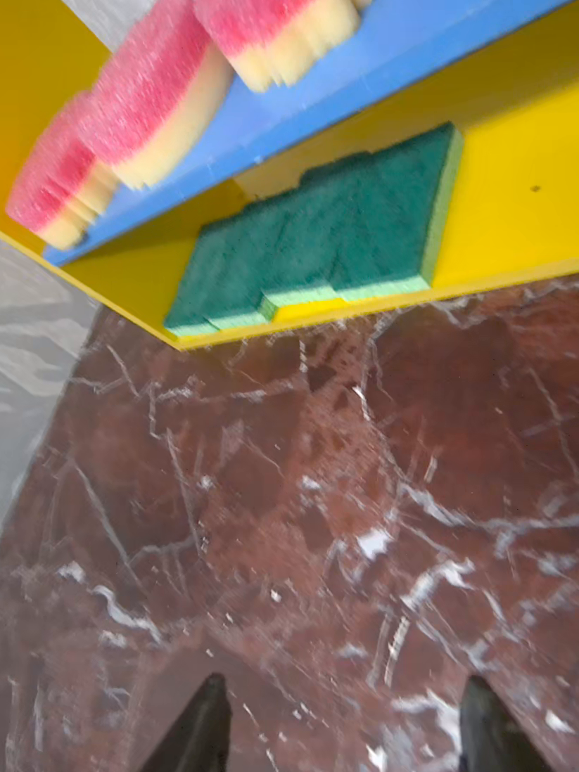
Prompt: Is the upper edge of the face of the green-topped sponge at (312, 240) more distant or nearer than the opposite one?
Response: More distant.

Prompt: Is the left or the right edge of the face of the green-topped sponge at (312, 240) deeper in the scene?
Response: Left.

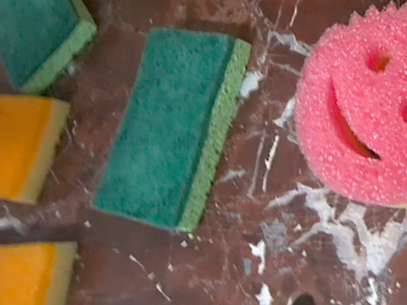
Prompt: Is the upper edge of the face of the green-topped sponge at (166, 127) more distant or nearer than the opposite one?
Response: More distant.

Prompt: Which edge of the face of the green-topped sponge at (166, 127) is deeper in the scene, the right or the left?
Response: Left.

